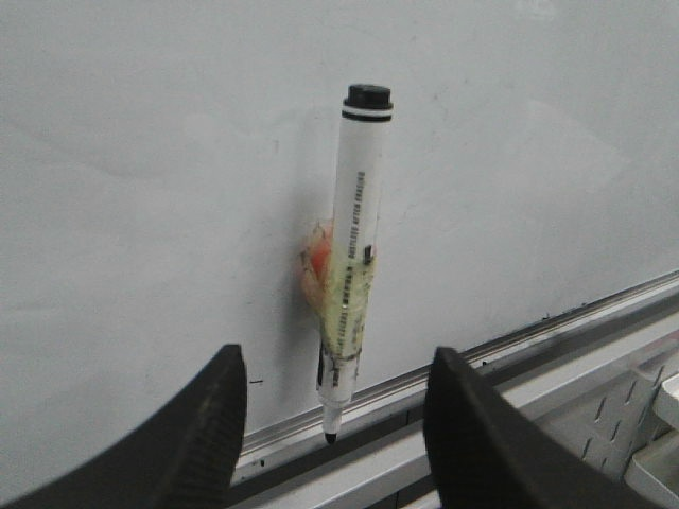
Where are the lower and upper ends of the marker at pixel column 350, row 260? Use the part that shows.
column 331, row 442 and column 367, row 84
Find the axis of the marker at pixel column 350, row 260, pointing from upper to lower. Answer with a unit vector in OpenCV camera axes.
x=-0.08, y=0.89, z=0.45
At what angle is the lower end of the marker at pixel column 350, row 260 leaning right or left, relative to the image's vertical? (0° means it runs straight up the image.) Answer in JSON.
{"direction": "left", "degrees": 6}
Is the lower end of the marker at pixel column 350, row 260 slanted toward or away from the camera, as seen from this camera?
away
